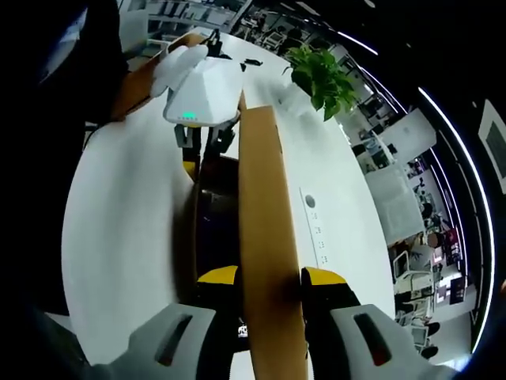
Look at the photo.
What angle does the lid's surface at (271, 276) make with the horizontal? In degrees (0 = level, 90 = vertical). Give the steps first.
Normal (right, down, forward): x=-0.13, y=-0.58, z=-0.80
Up: x=0.47, y=-0.43, z=-0.77
Result: 36 degrees.
